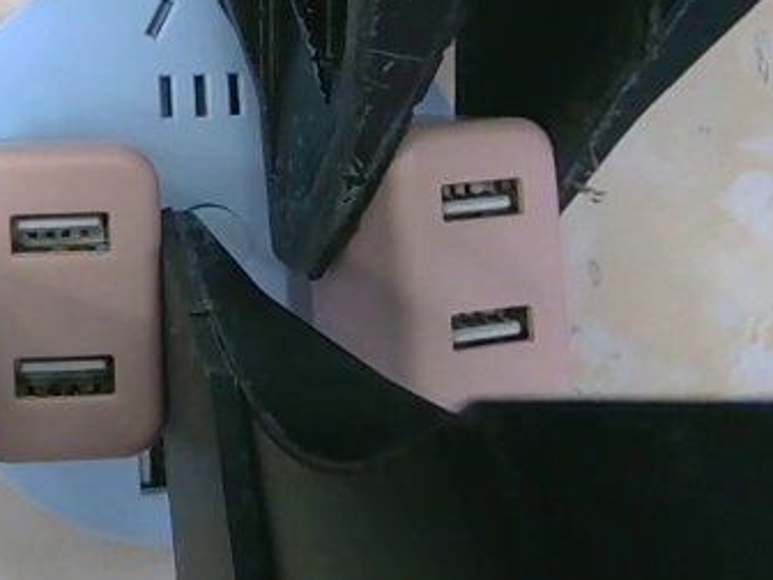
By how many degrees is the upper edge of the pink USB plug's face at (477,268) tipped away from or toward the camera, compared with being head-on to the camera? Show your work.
Normal (right, down, forward): [0.39, 0.15, -0.91]
Result: 8 degrees toward
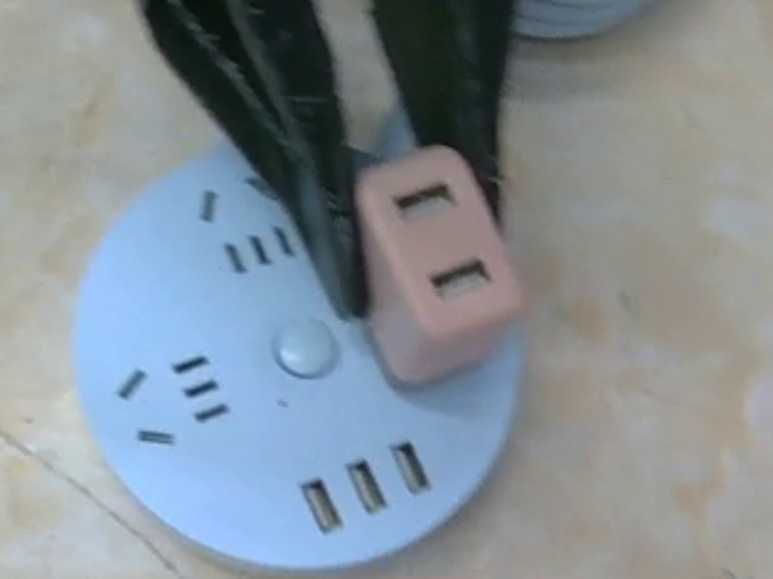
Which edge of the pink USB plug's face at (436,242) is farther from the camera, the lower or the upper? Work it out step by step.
Normal (right, down, forward): [0.12, -0.34, -0.93]
Result: upper
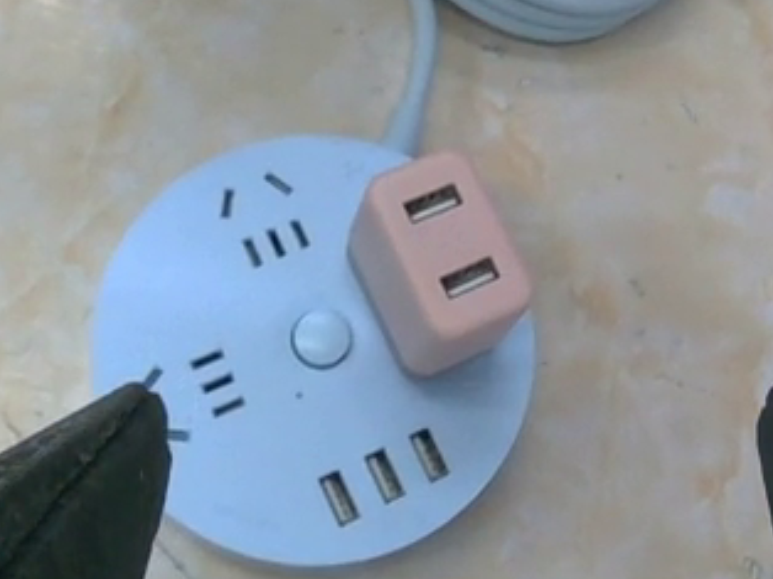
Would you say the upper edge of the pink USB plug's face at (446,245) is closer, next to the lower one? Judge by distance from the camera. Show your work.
Normal (right, down, forward): [0.12, -0.28, -0.95]
Result: no
